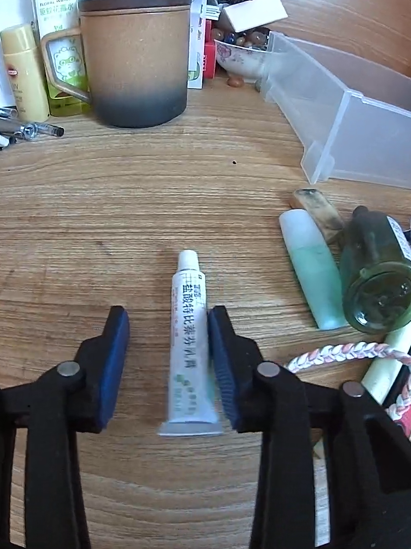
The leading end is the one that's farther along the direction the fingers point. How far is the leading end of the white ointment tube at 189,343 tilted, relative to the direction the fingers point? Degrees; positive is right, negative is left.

0

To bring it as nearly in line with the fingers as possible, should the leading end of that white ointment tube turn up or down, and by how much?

Turn it down by 31 degrees

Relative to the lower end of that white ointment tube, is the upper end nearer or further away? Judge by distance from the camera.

Further away

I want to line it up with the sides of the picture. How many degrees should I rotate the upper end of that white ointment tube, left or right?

Turn it right by 3 degrees

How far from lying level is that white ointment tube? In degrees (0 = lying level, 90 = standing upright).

7 degrees

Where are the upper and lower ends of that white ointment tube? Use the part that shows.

185,250 and 193,436

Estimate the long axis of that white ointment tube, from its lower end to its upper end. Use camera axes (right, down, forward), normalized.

x=-0.09, y=-0.79, z=0.61

